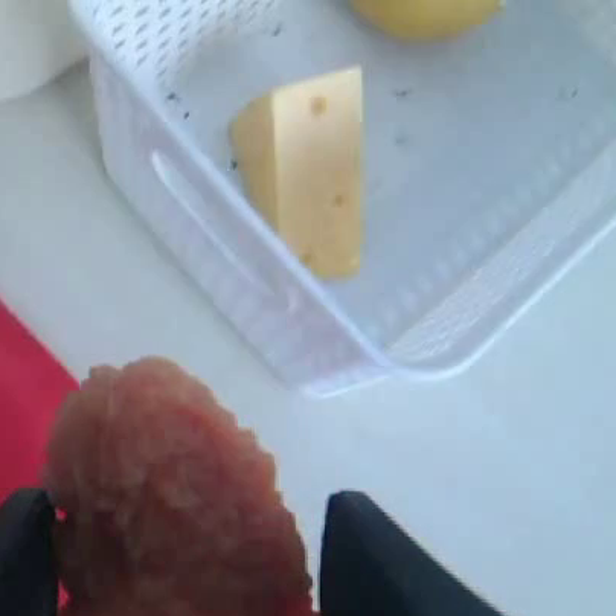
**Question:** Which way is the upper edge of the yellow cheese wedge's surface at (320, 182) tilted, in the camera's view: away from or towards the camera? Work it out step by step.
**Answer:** Normal (right, down, forward): [0.39, 0.32, -0.86]
Result: Towards

